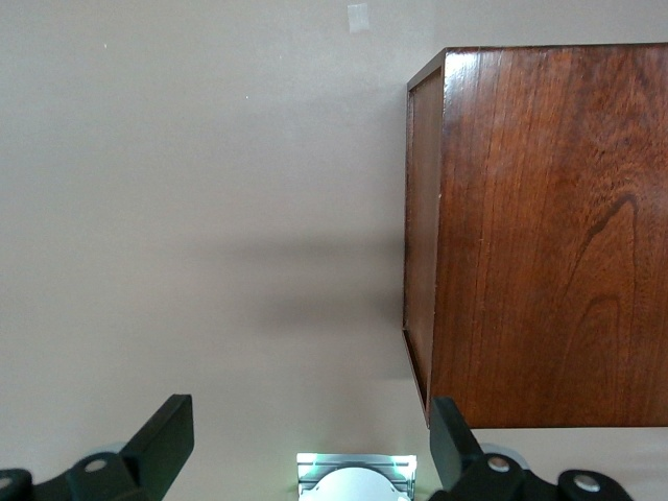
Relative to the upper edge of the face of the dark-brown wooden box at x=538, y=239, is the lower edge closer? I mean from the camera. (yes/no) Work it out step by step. Normal (right, down, forward): x=-0.02, y=0.27, z=-0.96
Result: no
